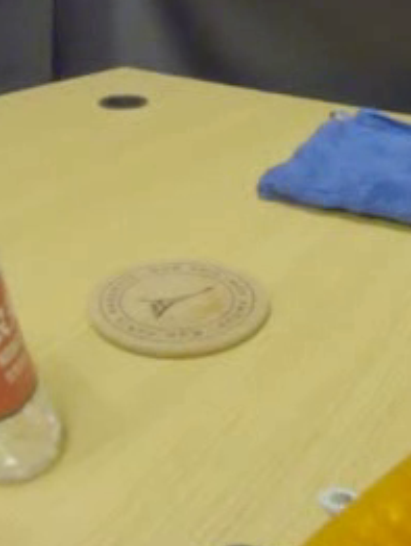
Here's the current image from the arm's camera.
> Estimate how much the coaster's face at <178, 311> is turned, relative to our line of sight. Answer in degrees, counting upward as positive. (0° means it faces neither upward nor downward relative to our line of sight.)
56
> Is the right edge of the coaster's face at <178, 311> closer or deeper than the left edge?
Closer.
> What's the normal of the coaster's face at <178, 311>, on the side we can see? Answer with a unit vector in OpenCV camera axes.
x=-0.08, y=-0.86, z=-0.50
